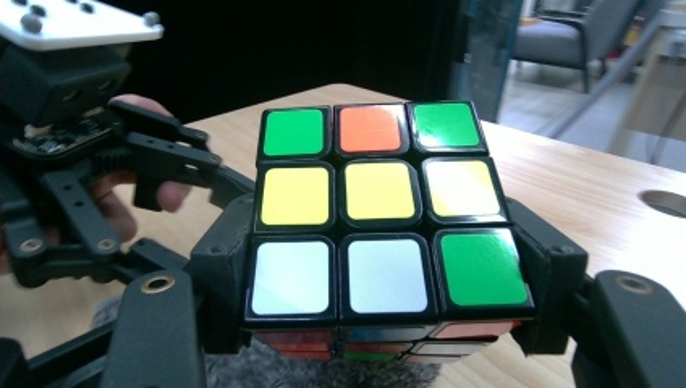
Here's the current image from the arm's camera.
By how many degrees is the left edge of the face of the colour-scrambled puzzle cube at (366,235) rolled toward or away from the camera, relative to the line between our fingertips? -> away by 3 degrees
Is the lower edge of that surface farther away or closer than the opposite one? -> closer
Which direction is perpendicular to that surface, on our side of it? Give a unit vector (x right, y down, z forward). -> [-0.04, -0.48, -0.88]
